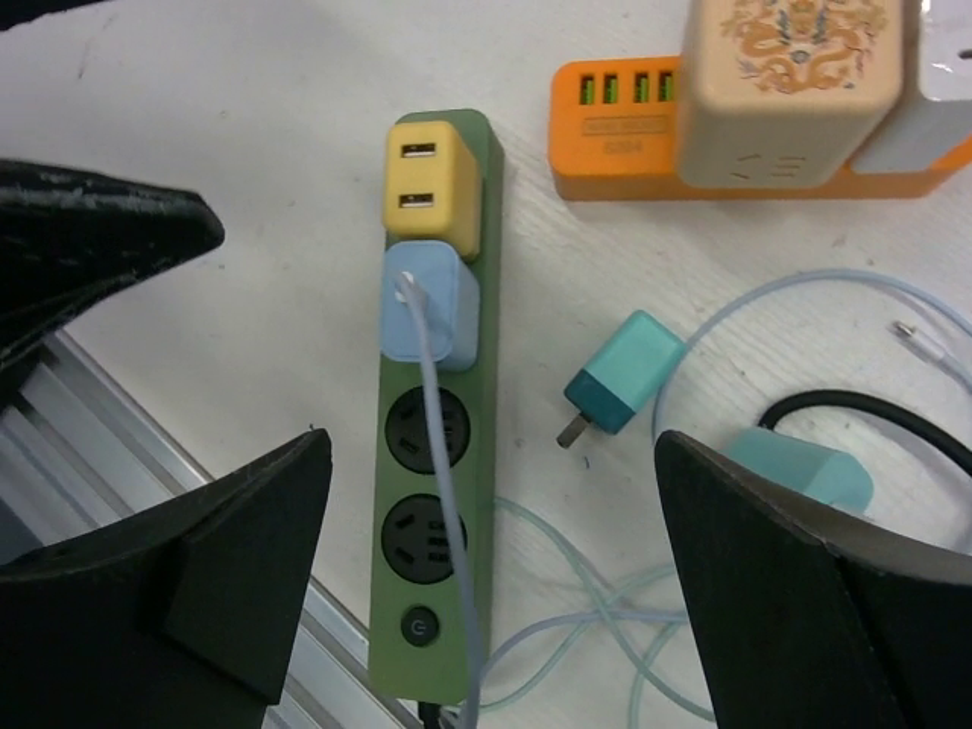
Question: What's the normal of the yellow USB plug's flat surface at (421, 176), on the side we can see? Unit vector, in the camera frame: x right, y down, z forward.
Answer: x=-0.25, y=-0.08, z=-0.97

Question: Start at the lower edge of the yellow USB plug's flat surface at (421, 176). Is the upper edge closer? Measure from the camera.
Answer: no

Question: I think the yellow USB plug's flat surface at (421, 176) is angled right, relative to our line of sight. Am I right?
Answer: no

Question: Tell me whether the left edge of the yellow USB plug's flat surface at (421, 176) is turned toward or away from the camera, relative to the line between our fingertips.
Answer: away

